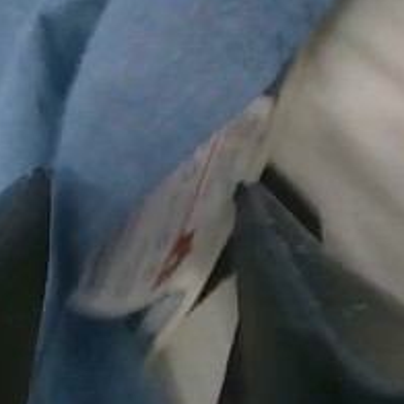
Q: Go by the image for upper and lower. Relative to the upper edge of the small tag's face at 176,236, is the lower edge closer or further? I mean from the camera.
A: further
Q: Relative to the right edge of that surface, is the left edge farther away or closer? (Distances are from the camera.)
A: closer
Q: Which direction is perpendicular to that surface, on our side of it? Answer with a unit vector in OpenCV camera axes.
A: [0.62, 0.57, -0.54]
